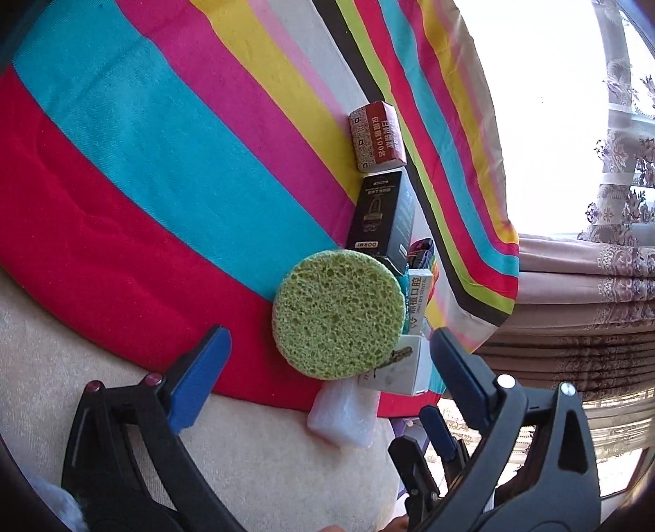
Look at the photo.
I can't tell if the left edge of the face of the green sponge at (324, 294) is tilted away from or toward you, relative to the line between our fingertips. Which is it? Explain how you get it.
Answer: Normal (right, down, forward): [0.17, 0.07, -0.98]
Line between the fingertips: [1.00, 0.01, 0.00]
Result: toward me
